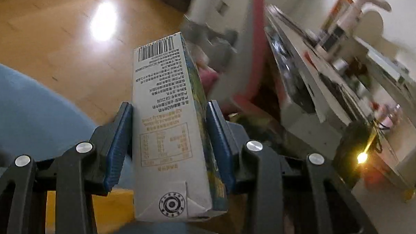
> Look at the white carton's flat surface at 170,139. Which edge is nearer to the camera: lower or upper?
the lower edge
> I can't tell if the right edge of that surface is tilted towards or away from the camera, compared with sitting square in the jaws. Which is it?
towards the camera
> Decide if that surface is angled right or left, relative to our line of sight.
left
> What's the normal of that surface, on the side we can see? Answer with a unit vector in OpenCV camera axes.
x=-0.23, y=-0.43, z=-0.87
